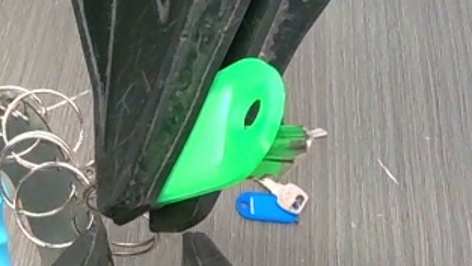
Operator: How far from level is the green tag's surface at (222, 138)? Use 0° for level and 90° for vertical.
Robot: 64 degrees.
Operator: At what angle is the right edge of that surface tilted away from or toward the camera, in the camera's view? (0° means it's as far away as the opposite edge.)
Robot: Toward the camera by 50 degrees.
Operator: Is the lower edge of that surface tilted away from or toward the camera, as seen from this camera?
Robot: Toward the camera.
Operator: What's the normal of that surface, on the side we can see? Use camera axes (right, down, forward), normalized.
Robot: x=-0.72, y=-0.27, z=-0.64
